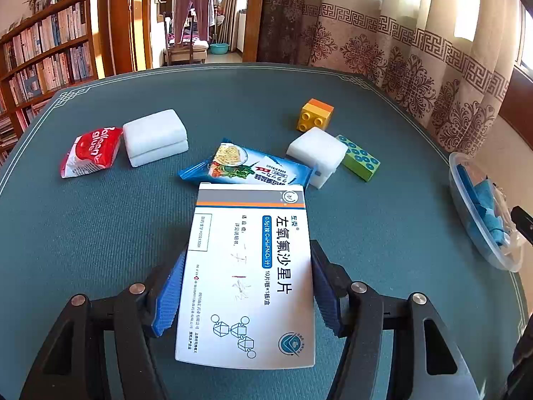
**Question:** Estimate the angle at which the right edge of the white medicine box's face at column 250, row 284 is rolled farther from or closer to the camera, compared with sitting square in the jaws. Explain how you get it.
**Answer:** Normal (right, down, forward): (0.05, -0.56, -0.83)
Line between the fingertips: (1.00, 0.00, 0.09)
Result: 1° closer

